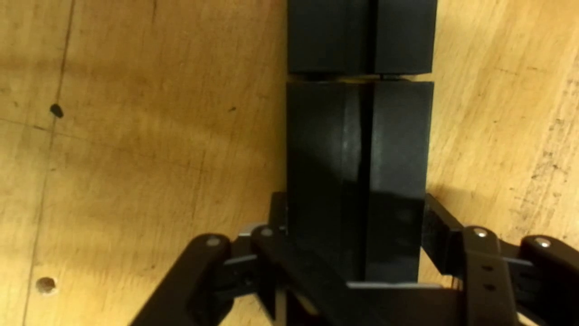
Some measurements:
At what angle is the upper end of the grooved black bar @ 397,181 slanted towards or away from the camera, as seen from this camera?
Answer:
Towards the camera by 16°
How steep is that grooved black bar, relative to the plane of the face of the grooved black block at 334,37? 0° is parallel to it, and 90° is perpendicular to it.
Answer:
2°
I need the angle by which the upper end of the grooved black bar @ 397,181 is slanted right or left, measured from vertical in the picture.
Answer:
Right by 5°
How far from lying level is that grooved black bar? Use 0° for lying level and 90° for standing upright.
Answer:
2°
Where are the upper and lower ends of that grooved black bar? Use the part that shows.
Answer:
407,80 and 387,283
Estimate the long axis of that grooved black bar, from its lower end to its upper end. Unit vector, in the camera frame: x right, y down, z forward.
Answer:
(0.02, -0.98, -0.22)
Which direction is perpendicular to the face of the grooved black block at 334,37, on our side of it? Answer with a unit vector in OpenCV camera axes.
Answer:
(-0.02, 0.18, -0.98)
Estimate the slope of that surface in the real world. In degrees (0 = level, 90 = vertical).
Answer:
3°
